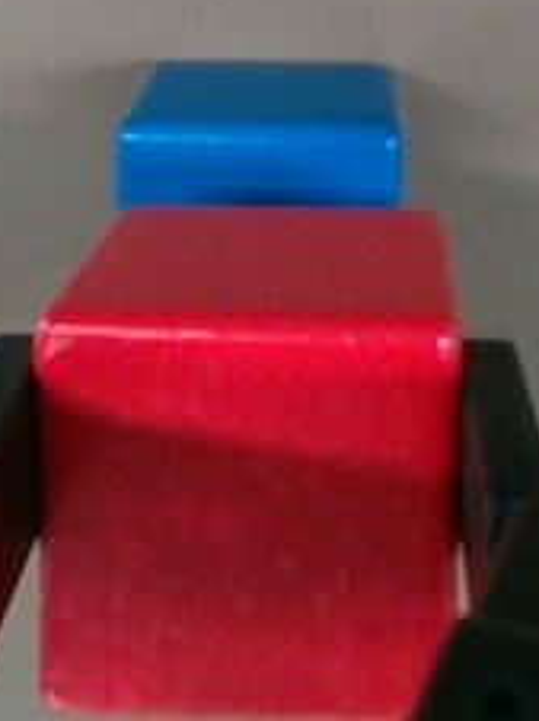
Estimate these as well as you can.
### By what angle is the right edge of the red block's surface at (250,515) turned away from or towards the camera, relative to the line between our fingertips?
3 deg towards

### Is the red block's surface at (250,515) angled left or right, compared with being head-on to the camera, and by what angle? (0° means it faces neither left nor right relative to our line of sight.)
7 deg left

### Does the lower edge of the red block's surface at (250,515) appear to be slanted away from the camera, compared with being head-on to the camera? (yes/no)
yes

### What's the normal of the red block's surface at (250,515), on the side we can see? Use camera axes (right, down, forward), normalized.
x=-0.10, y=0.36, z=-0.93

